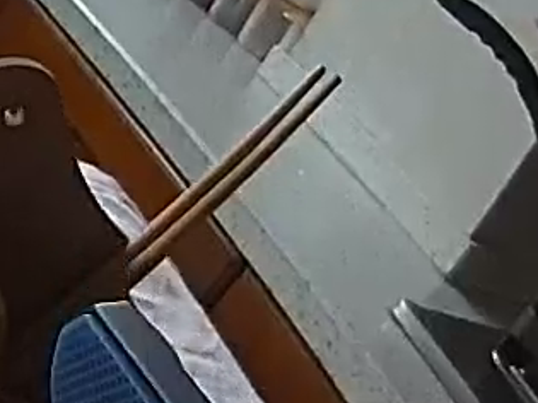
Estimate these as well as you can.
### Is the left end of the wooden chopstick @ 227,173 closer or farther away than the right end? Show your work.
Ends: left 116,272; right 333,69
Axis, right to left (right, down, forward): [-0.72, 0.64, -0.26]
Result: closer

